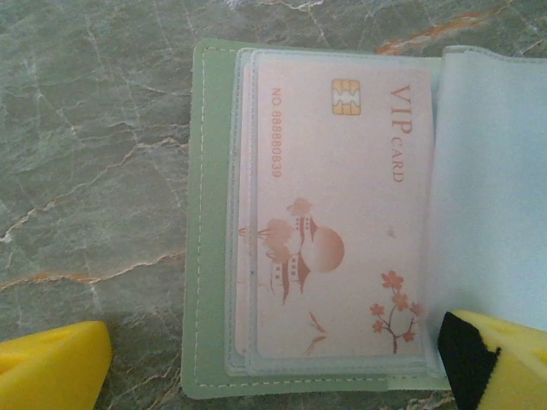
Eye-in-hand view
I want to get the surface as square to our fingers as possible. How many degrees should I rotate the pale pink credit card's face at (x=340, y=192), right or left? turn it left by 3°
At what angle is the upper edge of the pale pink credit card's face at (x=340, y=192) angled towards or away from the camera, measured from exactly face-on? away by 10°
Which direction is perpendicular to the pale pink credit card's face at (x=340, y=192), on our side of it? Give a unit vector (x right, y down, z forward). (0.03, -0.13, -0.99)
